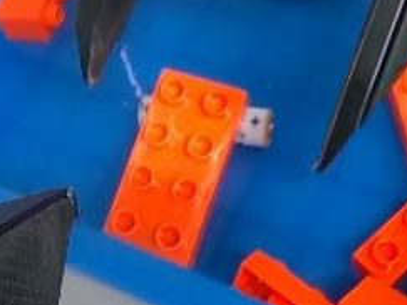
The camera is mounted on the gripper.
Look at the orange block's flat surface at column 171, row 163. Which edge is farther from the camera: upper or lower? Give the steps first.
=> Normal (right, down, forward): x=-0.16, y=-0.30, z=-0.94
Result: the upper edge
